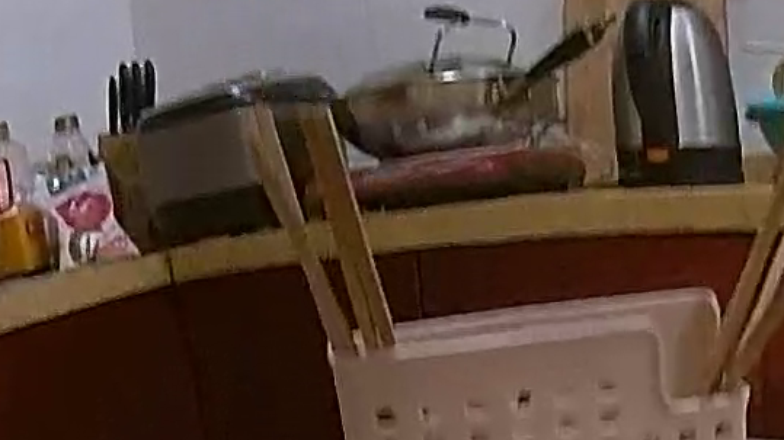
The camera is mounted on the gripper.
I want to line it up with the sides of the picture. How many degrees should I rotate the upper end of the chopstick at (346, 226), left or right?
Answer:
Turn it 16° right
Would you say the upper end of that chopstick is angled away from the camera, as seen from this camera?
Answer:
No
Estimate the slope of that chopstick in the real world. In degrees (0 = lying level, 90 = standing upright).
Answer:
74°
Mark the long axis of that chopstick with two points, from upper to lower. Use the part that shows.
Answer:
(312, 103) and (381, 349)
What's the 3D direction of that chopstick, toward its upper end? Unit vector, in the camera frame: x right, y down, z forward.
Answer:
x=-0.24, y=-0.93, z=-0.26
